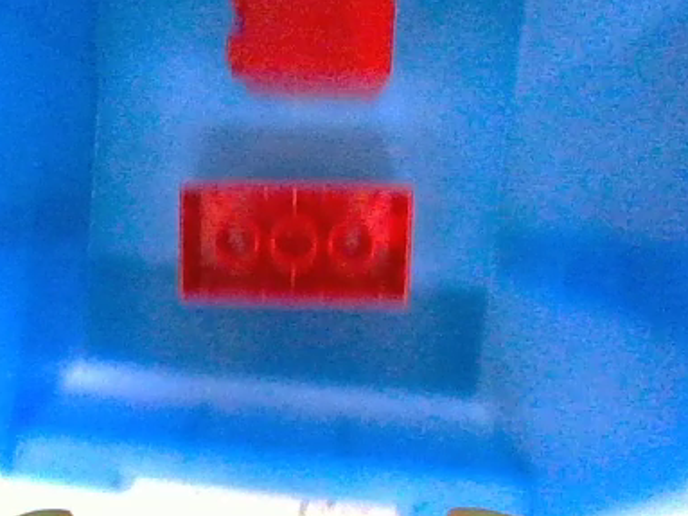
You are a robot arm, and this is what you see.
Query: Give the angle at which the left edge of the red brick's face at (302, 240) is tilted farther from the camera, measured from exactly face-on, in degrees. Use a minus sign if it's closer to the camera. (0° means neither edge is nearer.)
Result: 0
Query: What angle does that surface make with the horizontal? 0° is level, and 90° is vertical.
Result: 0 degrees
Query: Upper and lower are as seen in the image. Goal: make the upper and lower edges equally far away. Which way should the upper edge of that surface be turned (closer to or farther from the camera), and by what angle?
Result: turn it farther from the camera by 3 degrees
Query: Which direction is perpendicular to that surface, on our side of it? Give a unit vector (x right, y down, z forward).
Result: x=0.06, y=0.08, z=-0.99
